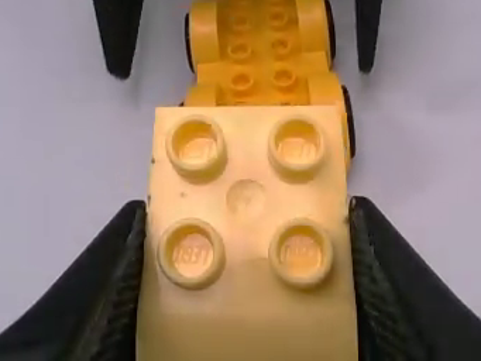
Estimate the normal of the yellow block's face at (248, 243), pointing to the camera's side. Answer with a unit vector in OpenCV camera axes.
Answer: x=-0.04, y=-0.21, z=-0.98
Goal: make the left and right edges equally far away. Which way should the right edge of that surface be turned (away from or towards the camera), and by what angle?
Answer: Turn it away from the camera by 1 degree
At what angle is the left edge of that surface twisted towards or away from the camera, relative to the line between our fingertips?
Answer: Away by 1 degree
